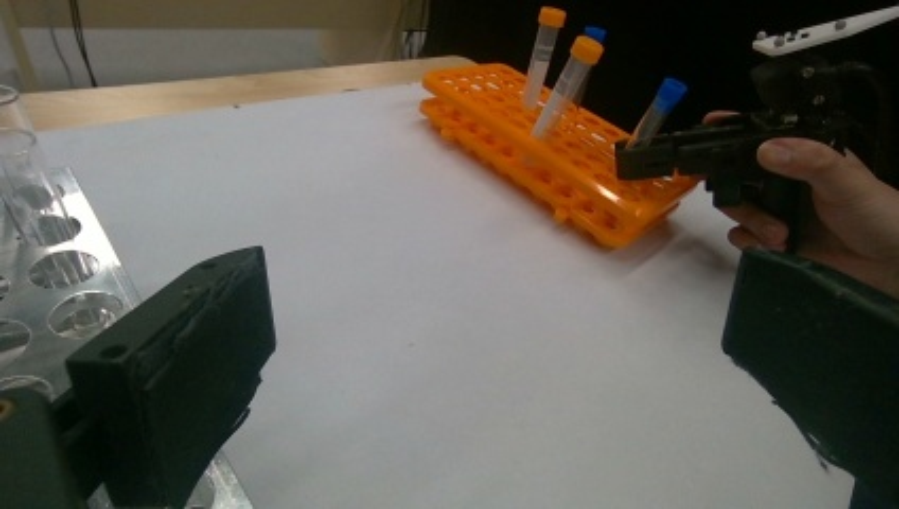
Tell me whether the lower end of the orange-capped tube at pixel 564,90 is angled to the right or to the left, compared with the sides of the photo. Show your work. Ends: lower 537,138; upper 593,39
Result: To the left.
